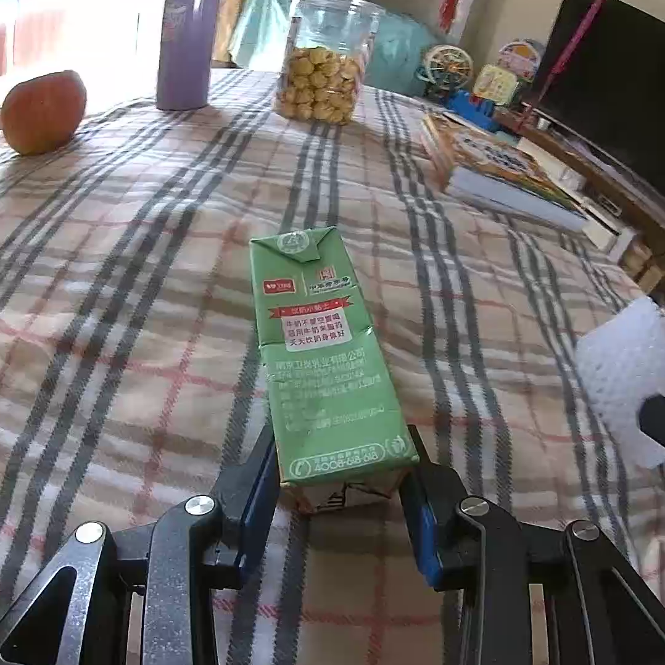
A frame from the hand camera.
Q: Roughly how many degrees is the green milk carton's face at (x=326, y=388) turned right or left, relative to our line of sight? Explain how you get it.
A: Normal (right, down, forward): (-0.03, -0.60, -0.80)
Result: left by 3°
